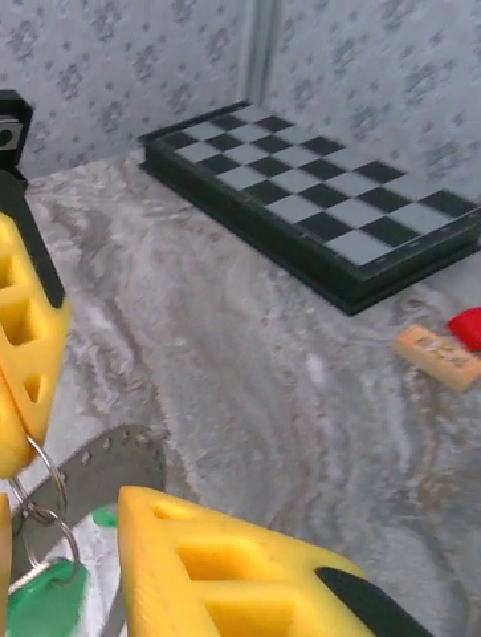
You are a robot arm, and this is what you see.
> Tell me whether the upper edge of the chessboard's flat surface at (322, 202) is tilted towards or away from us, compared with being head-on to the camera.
Away.
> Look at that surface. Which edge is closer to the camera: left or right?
Left.
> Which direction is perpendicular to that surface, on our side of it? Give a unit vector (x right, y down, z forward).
(0.11, -0.71, -0.69)
